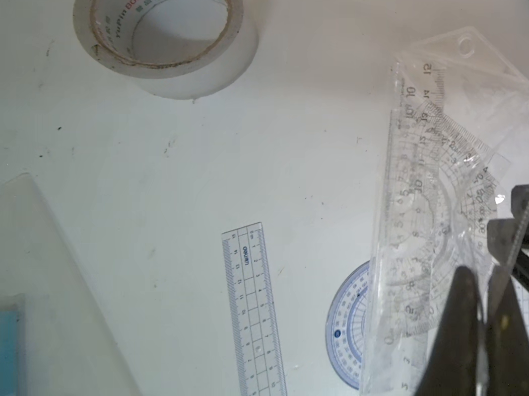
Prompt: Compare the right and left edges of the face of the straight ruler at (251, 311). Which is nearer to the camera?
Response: The right edge.

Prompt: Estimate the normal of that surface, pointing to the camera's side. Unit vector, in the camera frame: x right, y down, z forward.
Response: [-0.20, -0.06, -0.98]

